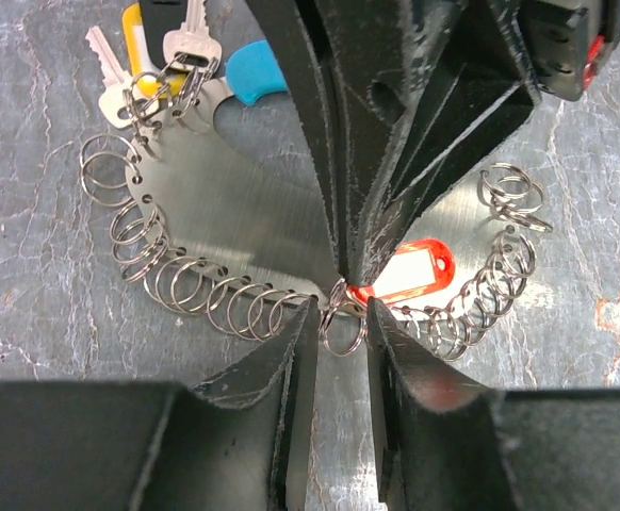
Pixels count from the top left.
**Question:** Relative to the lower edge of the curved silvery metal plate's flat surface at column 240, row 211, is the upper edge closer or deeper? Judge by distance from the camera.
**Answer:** deeper

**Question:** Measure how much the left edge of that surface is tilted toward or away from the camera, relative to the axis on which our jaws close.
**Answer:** toward the camera by 5°

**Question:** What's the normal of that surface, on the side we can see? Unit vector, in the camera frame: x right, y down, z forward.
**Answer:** [0.00, -0.19, -0.98]

